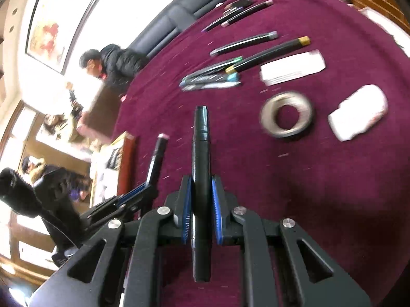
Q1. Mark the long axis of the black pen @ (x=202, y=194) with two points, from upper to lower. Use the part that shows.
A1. (x=201, y=106) and (x=203, y=281)

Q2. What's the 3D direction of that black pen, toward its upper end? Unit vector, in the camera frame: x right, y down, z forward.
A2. x=-0.02, y=-0.94, z=0.34

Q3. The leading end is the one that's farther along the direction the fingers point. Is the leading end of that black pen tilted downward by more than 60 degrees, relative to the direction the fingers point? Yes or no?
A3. no

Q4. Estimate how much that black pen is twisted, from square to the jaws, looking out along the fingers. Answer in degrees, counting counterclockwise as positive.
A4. 1

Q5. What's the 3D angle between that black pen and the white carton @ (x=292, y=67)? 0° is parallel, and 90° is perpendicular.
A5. 85 degrees

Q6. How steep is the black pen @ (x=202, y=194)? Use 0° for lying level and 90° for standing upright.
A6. 3 degrees

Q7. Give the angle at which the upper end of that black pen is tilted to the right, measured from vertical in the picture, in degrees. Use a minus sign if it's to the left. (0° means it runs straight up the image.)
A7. -1

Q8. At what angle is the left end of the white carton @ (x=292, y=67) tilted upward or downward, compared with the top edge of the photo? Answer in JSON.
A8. {"direction": "down", "degrees": 18}

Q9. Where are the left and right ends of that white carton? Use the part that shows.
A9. (x=260, y=78) and (x=323, y=58)

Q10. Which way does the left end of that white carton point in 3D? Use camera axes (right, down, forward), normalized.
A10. x=-0.77, y=0.14, z=0.62

